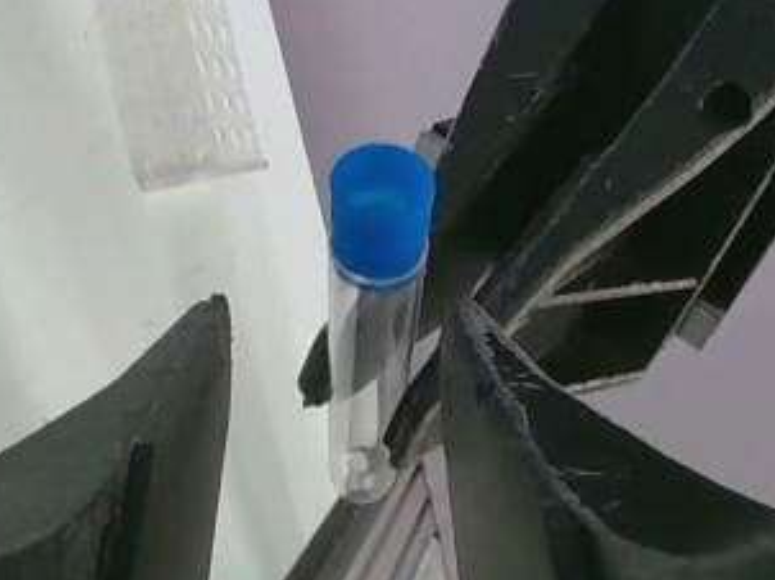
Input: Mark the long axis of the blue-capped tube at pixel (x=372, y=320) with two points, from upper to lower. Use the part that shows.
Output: (x=393, y=144) and (x=350, y=501)
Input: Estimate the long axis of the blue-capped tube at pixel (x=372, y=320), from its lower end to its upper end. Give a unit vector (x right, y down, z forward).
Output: (0.08, -0.61, -0.79)
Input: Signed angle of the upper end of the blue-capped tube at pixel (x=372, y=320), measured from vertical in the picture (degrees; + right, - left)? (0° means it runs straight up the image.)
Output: 7
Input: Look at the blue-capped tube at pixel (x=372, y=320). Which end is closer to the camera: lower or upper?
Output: Upper.
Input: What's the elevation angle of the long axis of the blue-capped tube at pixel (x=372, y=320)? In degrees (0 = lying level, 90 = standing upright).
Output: 24°.
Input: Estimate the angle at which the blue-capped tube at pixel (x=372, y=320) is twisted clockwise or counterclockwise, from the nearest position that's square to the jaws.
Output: 3° clockwise.
